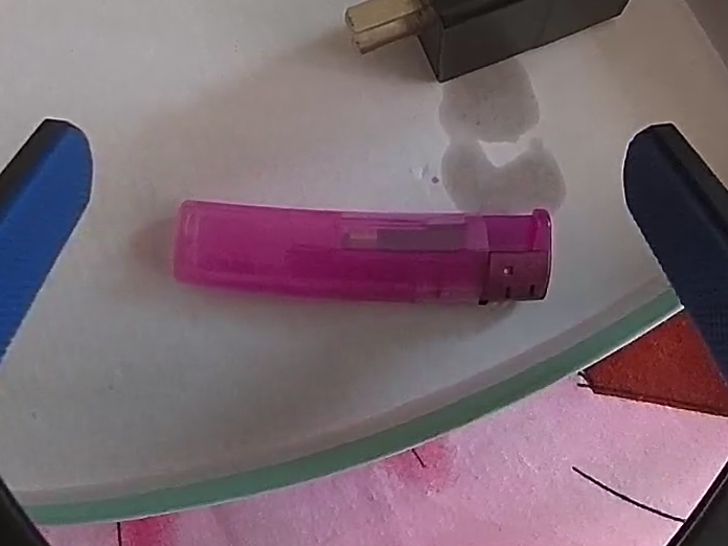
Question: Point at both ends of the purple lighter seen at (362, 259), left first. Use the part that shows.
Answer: (173, 238) and (552, 261)

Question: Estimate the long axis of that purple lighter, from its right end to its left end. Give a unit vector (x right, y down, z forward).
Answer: x=-0.99, y=-0.07, z=0.09

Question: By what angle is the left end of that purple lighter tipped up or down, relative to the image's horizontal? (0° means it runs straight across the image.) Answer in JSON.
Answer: {"direction": "up", "degrees": 4}

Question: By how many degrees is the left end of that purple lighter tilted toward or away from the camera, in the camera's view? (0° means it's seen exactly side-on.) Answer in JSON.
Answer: {"direction": "away", "degrees": 6}

